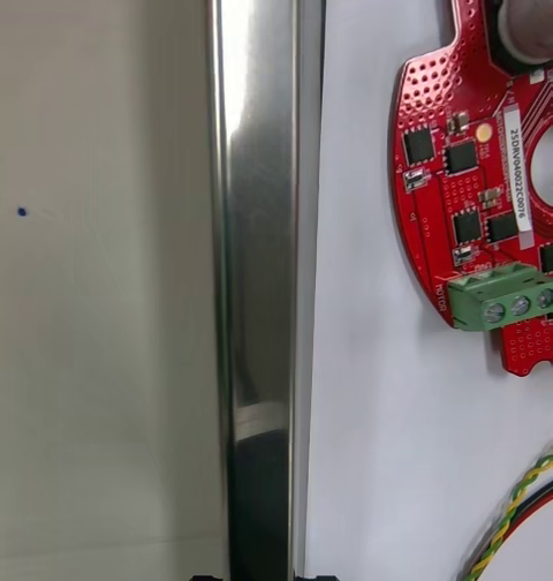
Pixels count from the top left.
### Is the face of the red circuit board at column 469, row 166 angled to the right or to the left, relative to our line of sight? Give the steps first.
Normal (right, down, forward): x=0.19, y=0.14, z=-0.97
Result: right

